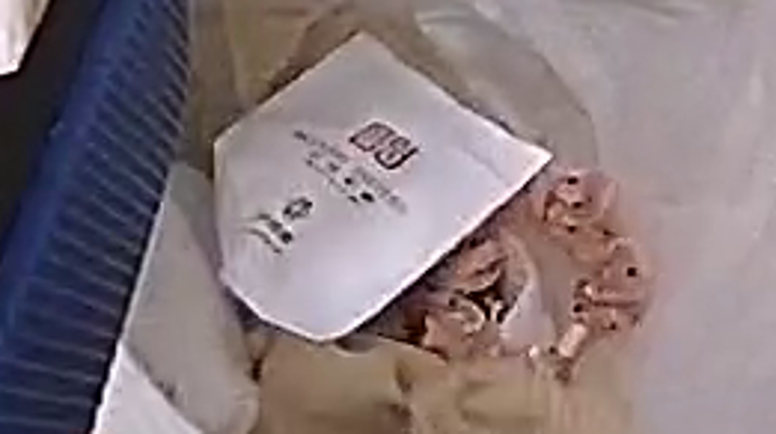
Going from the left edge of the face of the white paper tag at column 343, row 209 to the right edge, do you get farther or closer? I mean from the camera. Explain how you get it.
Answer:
Normal (right, down, forward): x=0.39, y=-0.50, z=-0.78
Result: Farther.
